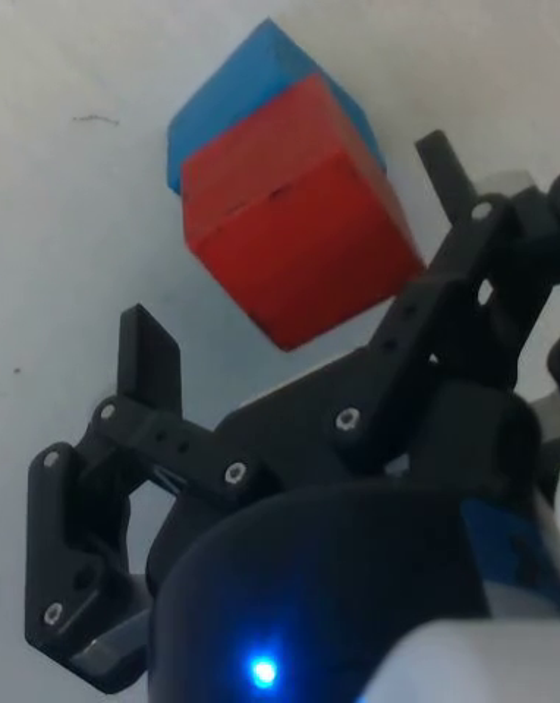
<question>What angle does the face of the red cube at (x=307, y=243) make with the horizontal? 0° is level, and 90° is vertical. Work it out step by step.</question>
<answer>Normal (right, down, forward): x=0.10, y=0.64, z=-0.76
Up: x=0.11, y=0.63, z=-0.77
Result: 1 deg</answer>
